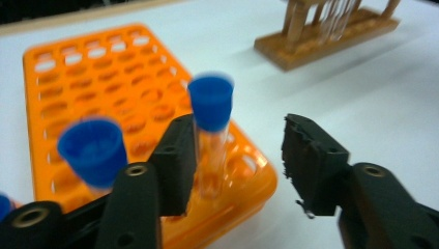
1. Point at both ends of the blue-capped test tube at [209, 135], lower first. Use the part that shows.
[208, 198] and [209, 73]
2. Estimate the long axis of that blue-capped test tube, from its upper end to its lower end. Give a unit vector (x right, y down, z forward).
[-0.04, 0.70, 0.71]
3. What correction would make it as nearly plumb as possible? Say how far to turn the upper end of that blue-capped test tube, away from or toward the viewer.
Turn it 3 deg toward the viewer
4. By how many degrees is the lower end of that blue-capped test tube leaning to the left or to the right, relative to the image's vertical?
1 deg to the left
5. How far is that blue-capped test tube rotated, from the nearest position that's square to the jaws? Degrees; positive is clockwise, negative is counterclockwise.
3
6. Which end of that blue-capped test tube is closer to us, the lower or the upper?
The upper end
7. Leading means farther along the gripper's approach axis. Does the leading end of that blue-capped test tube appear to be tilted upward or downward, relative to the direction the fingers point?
Downward
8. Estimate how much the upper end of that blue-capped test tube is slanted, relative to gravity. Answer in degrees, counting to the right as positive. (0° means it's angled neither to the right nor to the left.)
2
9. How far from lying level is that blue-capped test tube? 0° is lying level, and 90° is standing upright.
86 deg
